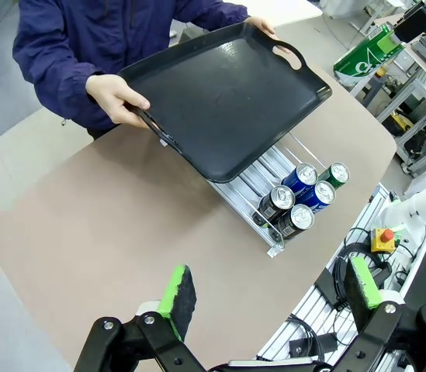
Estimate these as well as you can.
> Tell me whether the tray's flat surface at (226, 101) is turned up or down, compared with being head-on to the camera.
Up
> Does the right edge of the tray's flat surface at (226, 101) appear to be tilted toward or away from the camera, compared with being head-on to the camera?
Away from the camera
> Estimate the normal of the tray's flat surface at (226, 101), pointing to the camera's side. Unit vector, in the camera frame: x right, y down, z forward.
(0.21, -0.39, -0.90)
